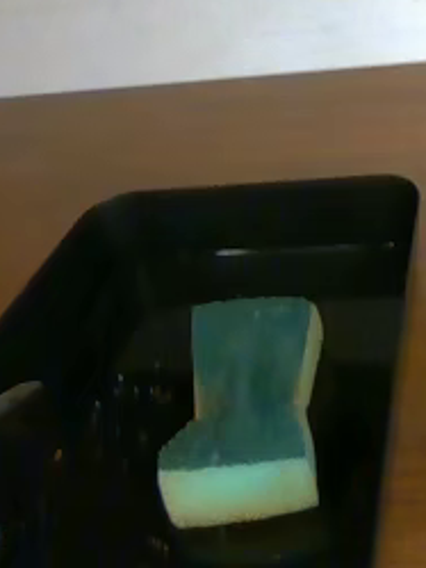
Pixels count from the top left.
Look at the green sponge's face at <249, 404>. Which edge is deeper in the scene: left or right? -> Left
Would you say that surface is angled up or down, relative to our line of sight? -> Up
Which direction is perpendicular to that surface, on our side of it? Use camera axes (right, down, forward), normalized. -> (-0.23, -0.77, -0.59)
